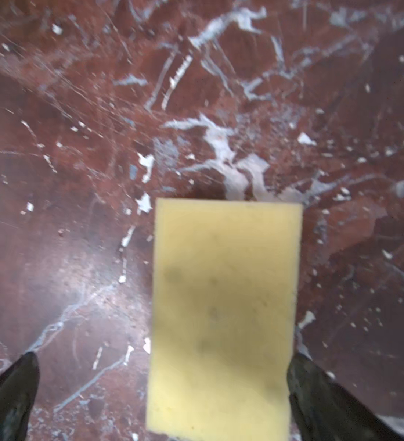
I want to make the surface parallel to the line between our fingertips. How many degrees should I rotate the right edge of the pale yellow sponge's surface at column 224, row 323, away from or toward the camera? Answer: Turn it 15° away from the camera
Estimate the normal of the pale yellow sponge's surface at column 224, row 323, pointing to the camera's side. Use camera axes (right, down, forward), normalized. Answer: (-0.08, 0.00, -1.00)
